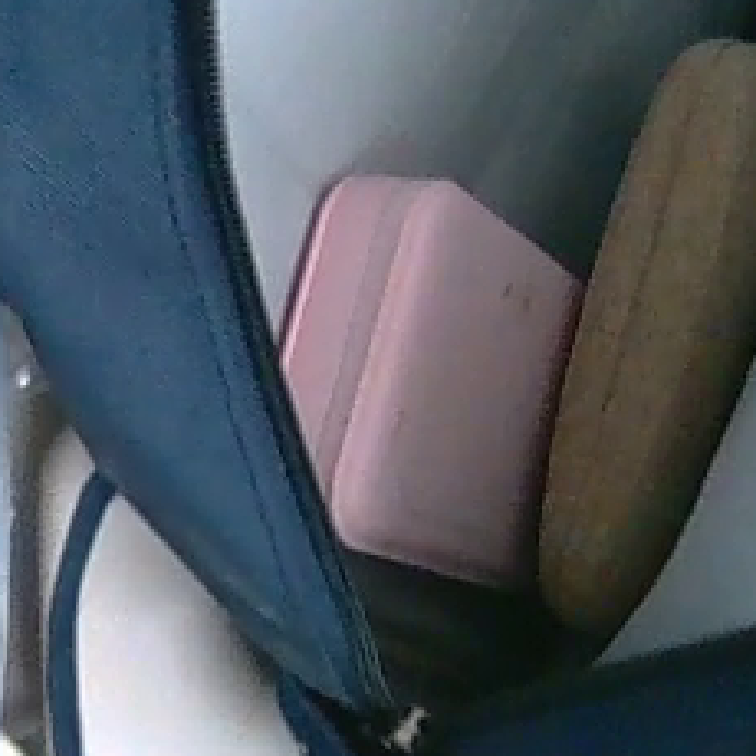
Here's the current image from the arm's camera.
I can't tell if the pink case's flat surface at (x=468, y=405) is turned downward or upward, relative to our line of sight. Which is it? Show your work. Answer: Normal (right, down, forward): [0.84, 0.14, -0.52]
Result: down
